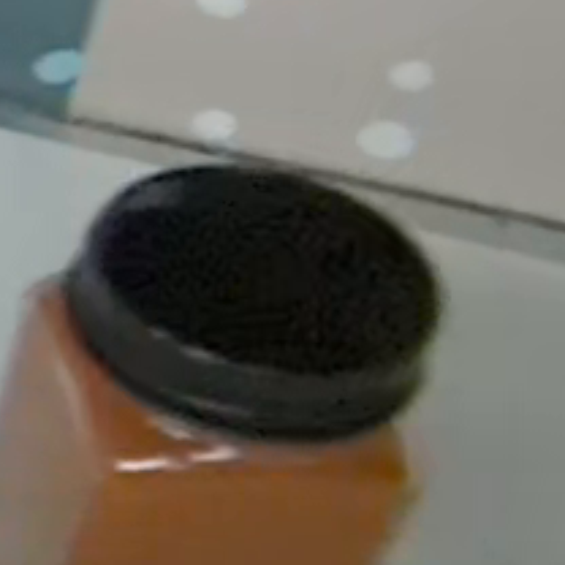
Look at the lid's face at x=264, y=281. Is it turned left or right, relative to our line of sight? Right
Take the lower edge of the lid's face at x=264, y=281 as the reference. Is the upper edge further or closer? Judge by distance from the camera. Further
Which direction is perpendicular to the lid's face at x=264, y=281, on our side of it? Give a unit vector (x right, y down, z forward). [0.16, -0.61, -0.77]
